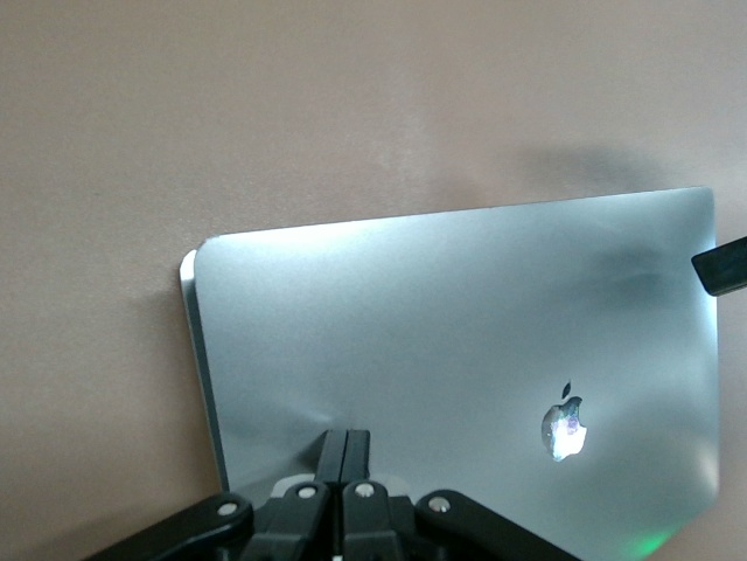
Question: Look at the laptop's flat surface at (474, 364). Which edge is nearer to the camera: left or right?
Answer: the left edge

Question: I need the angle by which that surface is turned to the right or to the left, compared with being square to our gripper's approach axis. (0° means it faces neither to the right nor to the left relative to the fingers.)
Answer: 27° to the right

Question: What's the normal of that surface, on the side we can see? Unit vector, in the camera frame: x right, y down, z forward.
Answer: (0.44, 0.02, -0.90)

